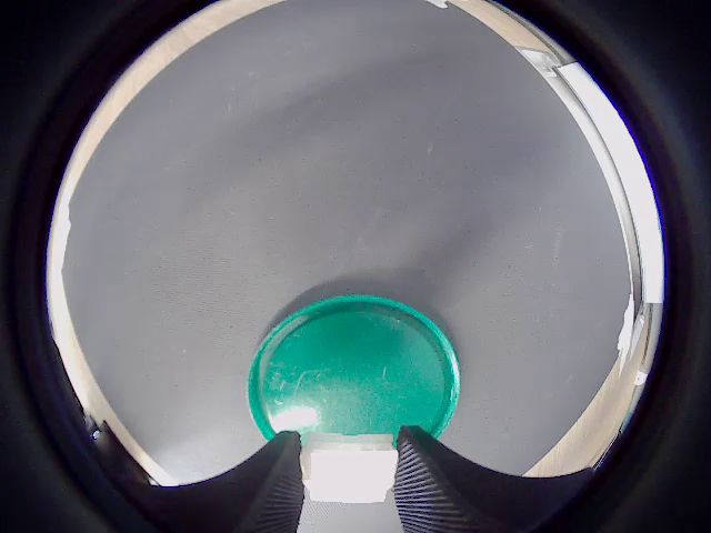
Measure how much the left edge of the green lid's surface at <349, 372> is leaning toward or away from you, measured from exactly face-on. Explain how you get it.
Normal (right, down, forward): x=0.10, y=0.04, z=-0.99
Result: 5° toward
